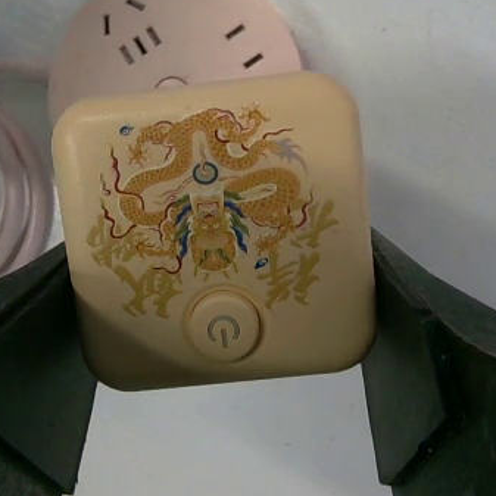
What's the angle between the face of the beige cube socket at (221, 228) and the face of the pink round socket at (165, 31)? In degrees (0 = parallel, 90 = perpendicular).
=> 8°
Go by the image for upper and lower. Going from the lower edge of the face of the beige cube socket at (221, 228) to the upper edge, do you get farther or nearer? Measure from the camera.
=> Nearer
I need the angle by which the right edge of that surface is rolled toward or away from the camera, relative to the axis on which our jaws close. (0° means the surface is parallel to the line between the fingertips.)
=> 0°
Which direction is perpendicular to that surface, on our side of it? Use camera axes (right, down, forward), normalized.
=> x=-0.02, y=0.22, z=-0.97
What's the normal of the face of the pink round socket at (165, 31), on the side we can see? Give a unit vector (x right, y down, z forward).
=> x=-0.16, y=0.18, z=-0.97
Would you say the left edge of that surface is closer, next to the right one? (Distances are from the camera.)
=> No
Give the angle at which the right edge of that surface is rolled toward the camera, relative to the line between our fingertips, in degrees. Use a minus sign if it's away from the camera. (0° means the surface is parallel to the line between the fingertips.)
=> 8
